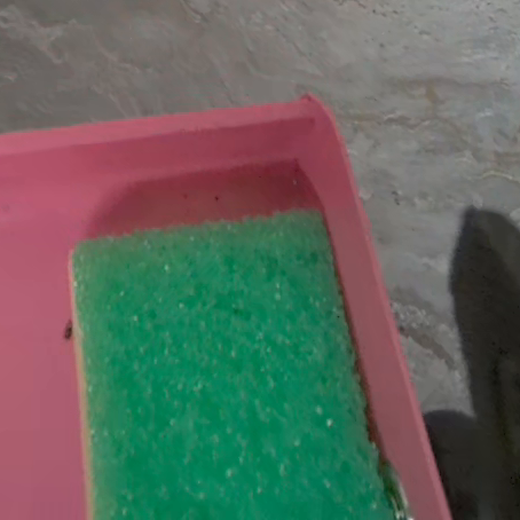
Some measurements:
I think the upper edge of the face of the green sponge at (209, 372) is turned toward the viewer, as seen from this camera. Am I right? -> No.
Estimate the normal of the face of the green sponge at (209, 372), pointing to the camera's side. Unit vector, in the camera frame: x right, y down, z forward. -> x=0.01, y=-0.27, z=-0.96
